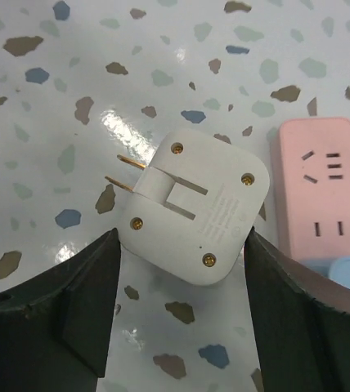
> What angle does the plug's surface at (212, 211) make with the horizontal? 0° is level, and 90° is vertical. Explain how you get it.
Normal (right, down, forward): [-0.11, -0.34, -0.93]
Up: [0.00, -0.18, -0.98]
Result: 11°
